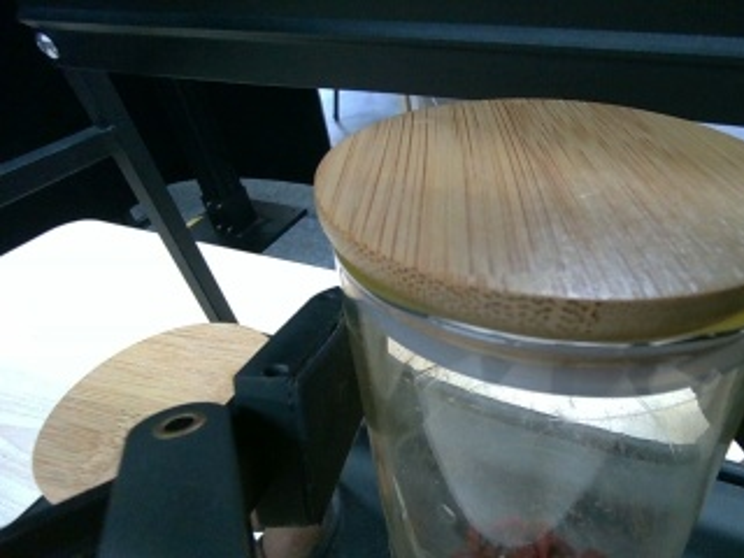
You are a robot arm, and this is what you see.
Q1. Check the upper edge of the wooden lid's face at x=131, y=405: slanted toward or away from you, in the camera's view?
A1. Away

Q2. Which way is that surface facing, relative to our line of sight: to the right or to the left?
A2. Left

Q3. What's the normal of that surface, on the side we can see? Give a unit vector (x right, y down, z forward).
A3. x=-0.18, y=-0.76, z=-0.63

